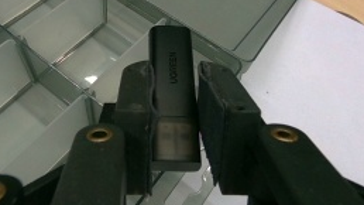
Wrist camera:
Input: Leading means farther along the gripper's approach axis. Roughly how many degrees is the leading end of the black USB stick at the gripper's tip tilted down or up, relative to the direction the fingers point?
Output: 39° up
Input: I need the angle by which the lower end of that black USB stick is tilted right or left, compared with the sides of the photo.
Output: 2° right
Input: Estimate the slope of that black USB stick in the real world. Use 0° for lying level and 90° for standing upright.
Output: 0°
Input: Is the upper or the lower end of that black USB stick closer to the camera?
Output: lower
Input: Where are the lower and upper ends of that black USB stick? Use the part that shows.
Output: (x=176, y=170) and (x=171, y=26)
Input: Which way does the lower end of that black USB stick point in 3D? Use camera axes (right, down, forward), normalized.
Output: x=0.04, y=0.89, z=-0.45
